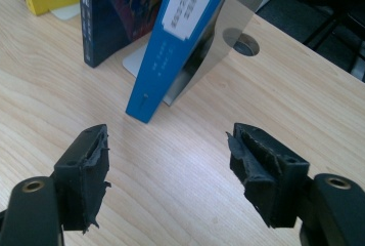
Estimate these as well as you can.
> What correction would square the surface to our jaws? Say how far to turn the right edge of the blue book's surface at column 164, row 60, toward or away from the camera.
Turn it 25 deg away from the camera.
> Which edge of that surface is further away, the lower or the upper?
Lower.
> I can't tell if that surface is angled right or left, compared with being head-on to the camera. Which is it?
Left.
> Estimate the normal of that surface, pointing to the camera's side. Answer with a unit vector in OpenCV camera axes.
[-0.35, 0.77, -0.53]
